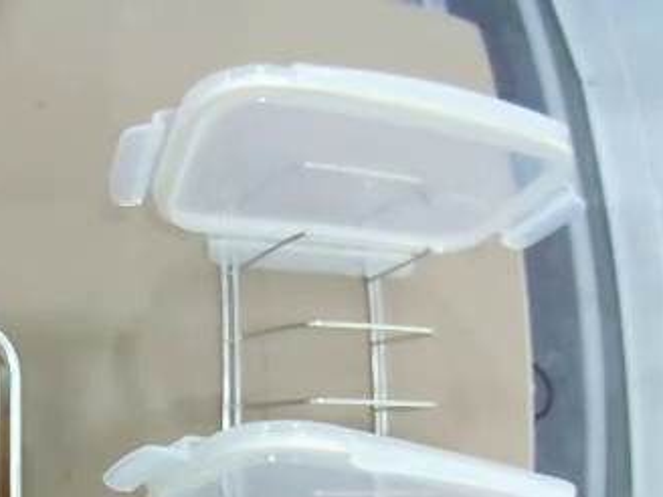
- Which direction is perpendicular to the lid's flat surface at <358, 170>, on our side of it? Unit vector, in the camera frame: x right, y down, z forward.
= (0.07, 0.94, -0.34)
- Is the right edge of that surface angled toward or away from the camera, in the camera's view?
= away
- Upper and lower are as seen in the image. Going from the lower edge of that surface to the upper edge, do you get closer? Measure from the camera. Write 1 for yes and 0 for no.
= 1
